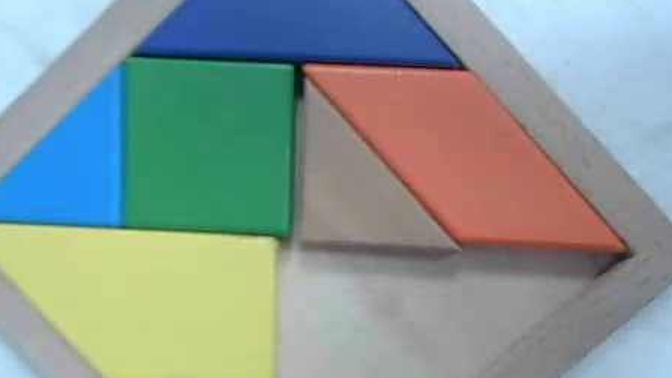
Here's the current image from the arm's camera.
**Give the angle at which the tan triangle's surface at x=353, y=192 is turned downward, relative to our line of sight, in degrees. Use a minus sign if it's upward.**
-3

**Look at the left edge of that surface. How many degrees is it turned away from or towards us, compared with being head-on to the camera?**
Towards by 3 degrees.

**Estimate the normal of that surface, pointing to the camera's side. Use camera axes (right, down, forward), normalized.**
x=0.03, y=-0.06, z=-1.00

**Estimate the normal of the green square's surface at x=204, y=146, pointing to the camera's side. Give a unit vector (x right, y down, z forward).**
x=0.01, y=-0.07, z=-1.00

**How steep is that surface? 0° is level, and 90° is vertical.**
2 degrees.

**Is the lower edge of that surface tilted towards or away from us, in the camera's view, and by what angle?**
Towards by 7 degrees.

